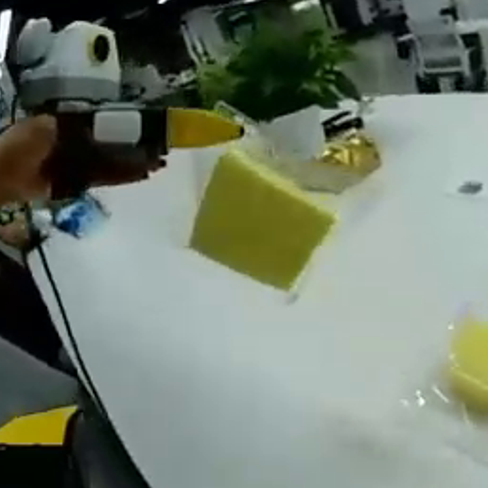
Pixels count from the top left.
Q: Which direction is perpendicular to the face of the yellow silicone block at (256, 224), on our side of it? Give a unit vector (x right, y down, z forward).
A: x=-0.23, y=0.25, z=-0.94
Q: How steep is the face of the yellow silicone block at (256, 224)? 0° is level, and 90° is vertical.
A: 73 degrees.
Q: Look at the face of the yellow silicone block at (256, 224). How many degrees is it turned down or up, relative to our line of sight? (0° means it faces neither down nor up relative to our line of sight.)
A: 12 degrees down.
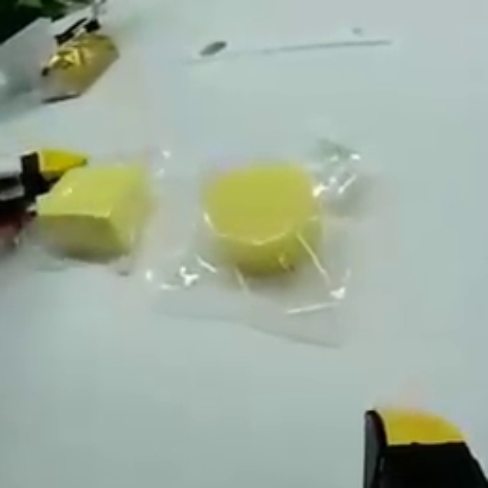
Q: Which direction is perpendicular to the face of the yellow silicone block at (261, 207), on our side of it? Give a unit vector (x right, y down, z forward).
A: x=-0.31, y=-0.48, z=-0.82
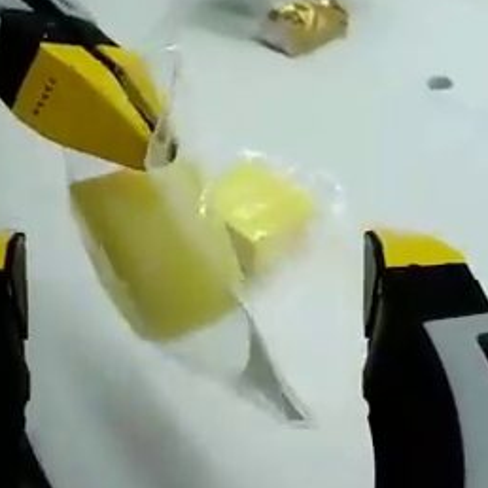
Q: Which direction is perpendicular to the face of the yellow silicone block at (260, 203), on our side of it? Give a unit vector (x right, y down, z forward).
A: x=-0.10, y=-0.63, z=-0.77
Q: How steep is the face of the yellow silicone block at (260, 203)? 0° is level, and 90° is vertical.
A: 1 degree.
